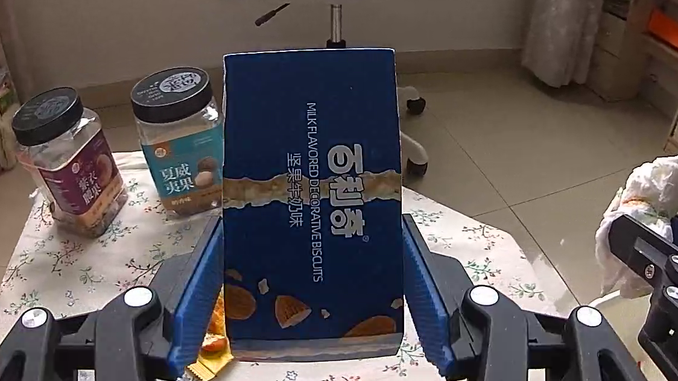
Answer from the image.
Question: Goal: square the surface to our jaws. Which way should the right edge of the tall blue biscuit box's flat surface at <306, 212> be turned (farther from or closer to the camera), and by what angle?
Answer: Turn it farther from the camera by 1 degree

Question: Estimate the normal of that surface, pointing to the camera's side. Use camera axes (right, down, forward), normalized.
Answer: x=0.06, y=-0.02, z=-1.00

